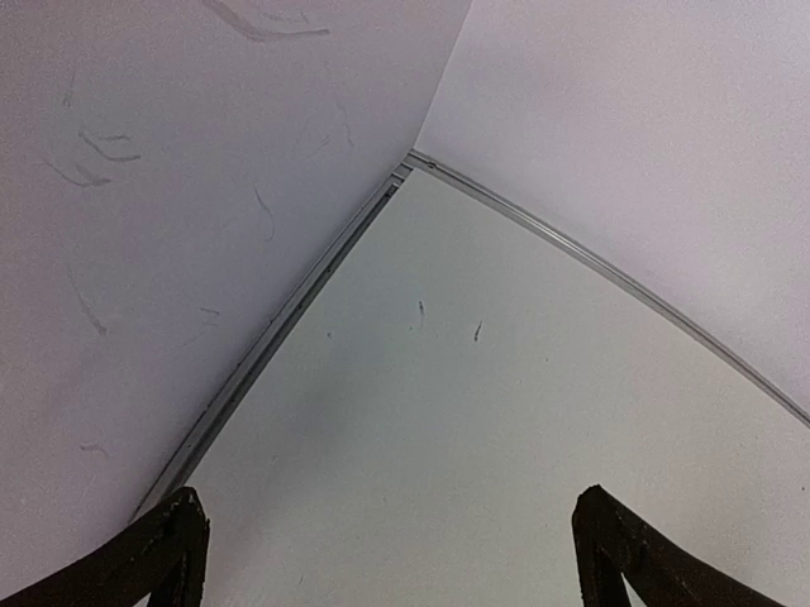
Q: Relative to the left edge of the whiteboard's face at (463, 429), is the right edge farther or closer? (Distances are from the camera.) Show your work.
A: Normal (right, down, forward): [0.28, -0.53, -0.80]
Result: farther
